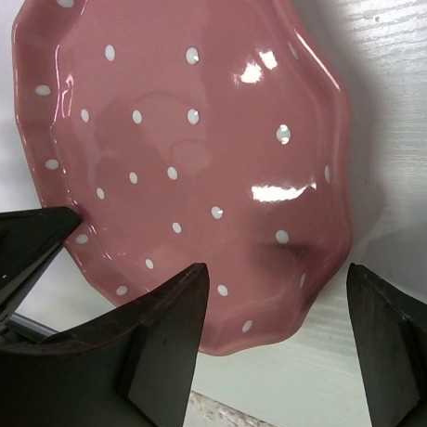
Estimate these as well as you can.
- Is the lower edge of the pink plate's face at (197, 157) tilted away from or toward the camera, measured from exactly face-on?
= away
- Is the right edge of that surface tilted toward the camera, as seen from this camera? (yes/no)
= yes
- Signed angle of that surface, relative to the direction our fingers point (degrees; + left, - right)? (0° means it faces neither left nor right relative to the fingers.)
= 31
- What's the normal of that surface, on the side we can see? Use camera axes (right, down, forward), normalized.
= x=-0.61, y=0.30, z=-0.73
